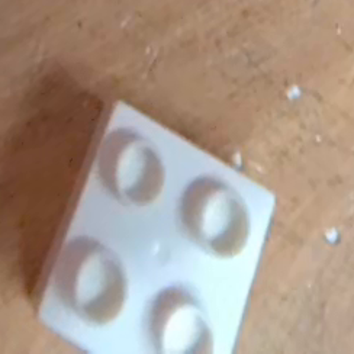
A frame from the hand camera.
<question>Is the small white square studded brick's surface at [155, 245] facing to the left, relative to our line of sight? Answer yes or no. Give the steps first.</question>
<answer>Normal (right, down, forward): [0.17, 0.00, -0.99]
Result: no</answer>
